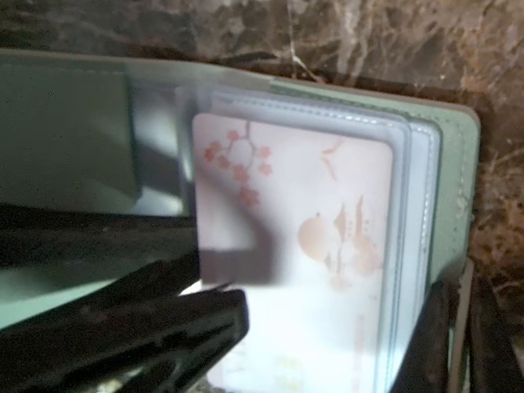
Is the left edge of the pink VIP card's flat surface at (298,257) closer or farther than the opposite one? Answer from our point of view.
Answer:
farther
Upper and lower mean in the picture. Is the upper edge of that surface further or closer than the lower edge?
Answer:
closer
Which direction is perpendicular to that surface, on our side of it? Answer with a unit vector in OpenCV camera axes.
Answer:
[-0.56, 0.41, -0.73]
